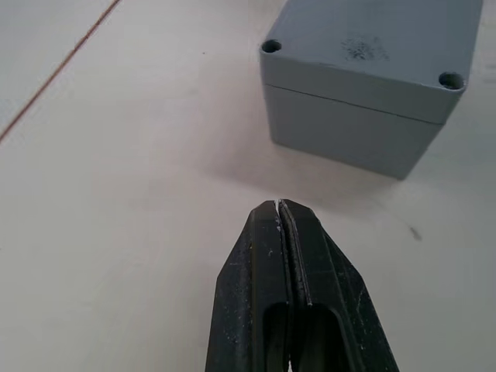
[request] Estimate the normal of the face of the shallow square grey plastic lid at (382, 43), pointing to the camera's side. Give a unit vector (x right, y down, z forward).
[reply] [-0.13, -0.46, -0.88]
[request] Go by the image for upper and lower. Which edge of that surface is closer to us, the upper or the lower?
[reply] lower
